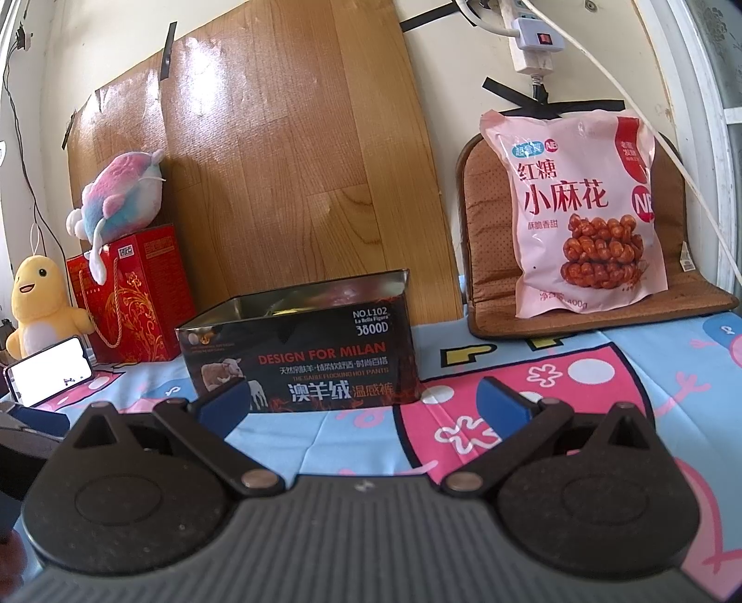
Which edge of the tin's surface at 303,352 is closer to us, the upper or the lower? upper
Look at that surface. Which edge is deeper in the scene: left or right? left
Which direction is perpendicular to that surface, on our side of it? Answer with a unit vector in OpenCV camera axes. [-0.12, 0.26, -0.96]
